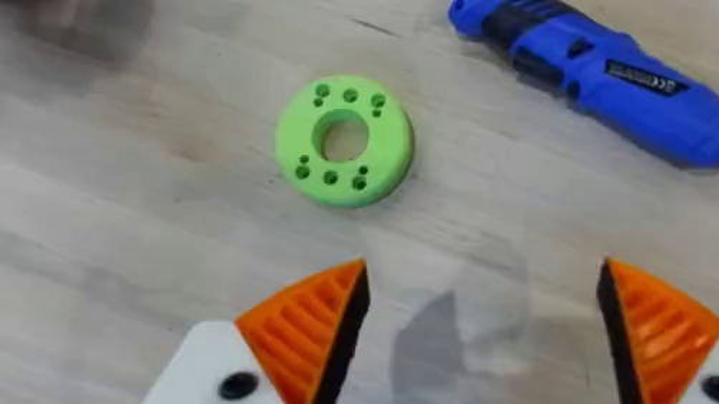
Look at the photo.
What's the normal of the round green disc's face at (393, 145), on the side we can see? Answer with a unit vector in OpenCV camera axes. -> [-0.24, -0.22, -0.95]
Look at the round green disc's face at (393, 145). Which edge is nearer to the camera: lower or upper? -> lower
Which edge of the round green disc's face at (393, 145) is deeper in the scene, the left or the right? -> left
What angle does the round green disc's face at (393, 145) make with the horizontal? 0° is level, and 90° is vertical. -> 0 degrees
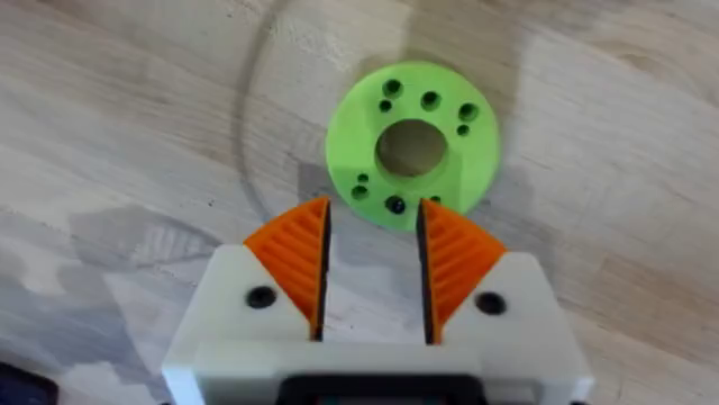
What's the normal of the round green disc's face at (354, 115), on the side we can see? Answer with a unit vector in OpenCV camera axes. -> [-0.09, 0.40, -0.91]
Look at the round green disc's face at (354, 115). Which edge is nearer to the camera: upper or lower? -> upper
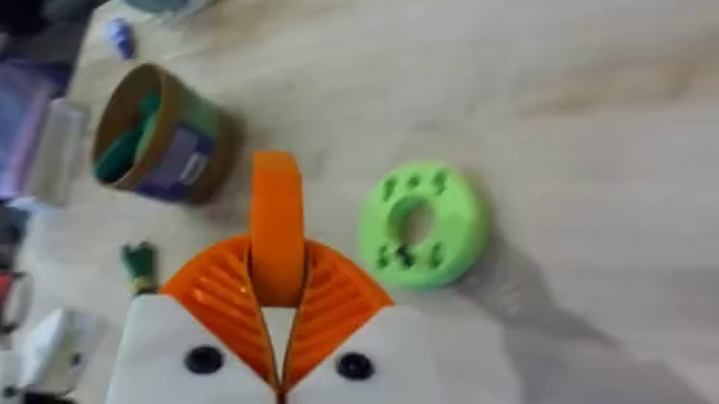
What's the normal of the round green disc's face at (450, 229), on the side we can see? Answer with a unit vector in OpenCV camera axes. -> [-0.57, -0.32, -0.75]
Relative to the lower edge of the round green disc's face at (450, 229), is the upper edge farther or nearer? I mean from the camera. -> farther
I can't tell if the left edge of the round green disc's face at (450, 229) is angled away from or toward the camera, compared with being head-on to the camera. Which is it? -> away
